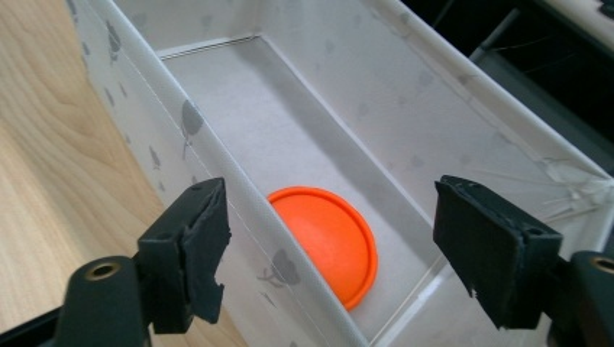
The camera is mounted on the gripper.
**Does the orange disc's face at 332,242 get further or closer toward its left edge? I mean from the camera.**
closer

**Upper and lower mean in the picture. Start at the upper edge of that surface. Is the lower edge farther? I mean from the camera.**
no

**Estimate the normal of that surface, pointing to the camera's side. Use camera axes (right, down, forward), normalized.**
[0.25, -0.49, -0.83]

